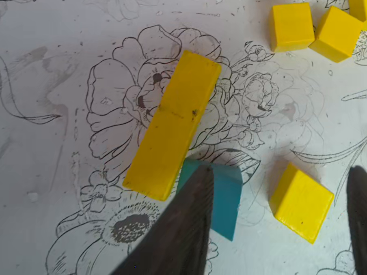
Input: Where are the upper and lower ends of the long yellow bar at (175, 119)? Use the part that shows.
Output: (201, 55) and (143, 195)
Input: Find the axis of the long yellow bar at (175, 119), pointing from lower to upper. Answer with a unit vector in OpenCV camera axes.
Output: [0.35, -0.93, -0.12]
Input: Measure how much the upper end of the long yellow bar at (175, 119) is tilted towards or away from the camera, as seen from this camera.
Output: 5 degrees towards
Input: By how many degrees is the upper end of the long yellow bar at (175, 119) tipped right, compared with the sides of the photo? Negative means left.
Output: 22
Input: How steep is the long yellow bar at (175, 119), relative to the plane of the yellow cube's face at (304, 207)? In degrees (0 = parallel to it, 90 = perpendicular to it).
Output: 1 degree
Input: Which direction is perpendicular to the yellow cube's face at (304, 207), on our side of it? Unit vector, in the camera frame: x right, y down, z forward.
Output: [-0.19, 0.08, -0.98]
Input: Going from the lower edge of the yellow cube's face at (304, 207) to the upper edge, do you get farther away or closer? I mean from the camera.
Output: closer
